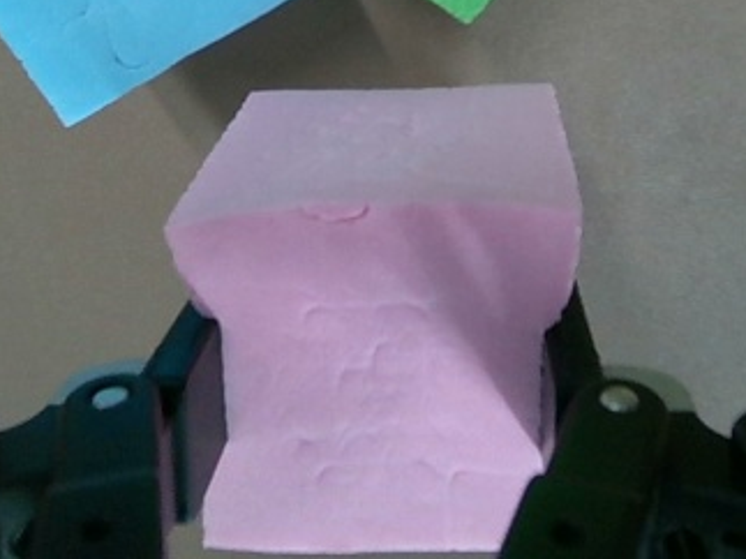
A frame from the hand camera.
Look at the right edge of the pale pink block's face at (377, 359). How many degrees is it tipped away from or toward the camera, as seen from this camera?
toward the camera by 6°
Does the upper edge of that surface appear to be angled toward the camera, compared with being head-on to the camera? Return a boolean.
true
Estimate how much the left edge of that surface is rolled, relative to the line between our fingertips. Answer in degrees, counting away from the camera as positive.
1
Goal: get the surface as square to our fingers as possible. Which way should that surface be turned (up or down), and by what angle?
turn it up by 6°
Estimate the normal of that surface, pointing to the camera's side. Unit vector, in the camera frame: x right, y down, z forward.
x=-0.10, y=0.47, z=-0.88
